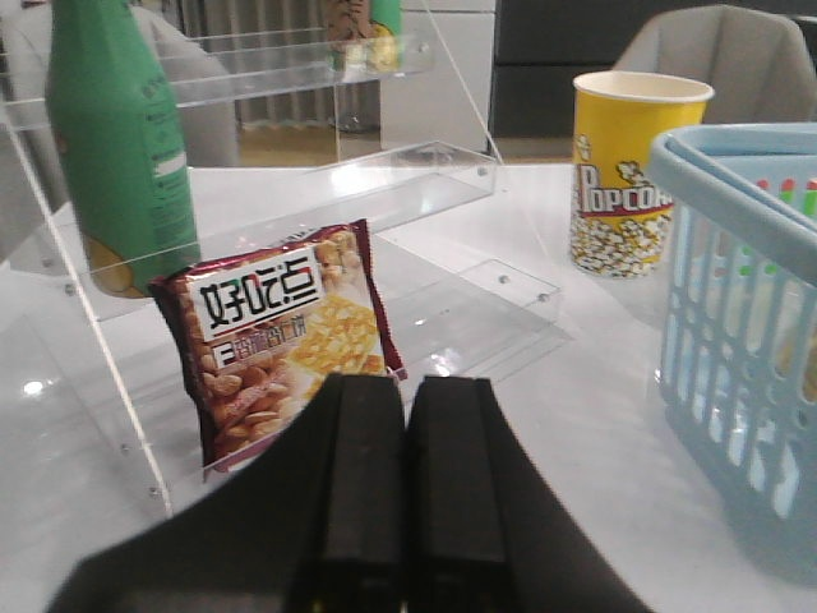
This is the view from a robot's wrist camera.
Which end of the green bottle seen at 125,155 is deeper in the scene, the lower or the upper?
Lower
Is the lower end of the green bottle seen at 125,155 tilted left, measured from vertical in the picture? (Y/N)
N
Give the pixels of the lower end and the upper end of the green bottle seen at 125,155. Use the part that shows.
152,294 and 94,0
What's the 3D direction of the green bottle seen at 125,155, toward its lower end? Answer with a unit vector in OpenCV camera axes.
x=0.02, y=0.90, z=0.43
